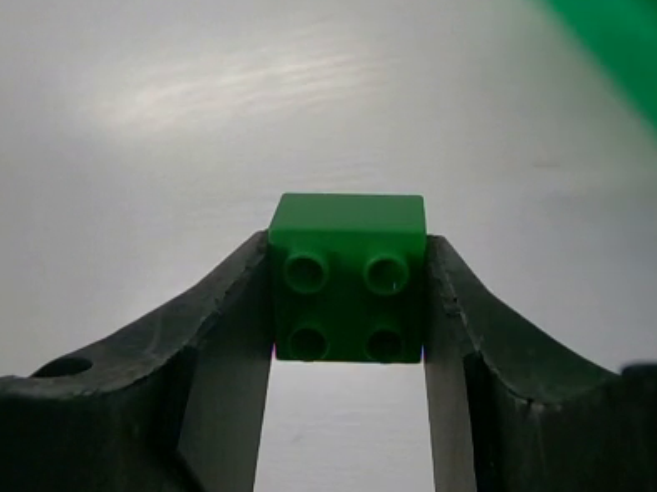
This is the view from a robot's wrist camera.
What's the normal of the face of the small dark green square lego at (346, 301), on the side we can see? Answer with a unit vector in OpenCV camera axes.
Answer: x=-0.05, y=0.47, z=-0.88
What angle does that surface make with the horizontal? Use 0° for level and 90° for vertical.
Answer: 23 deg.
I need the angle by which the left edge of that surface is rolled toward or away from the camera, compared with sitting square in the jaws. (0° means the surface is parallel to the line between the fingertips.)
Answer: 1 deg toward the camera.
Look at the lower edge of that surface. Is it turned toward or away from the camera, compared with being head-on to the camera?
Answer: Away from the camera.
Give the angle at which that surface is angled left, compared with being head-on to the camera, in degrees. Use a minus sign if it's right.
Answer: 2
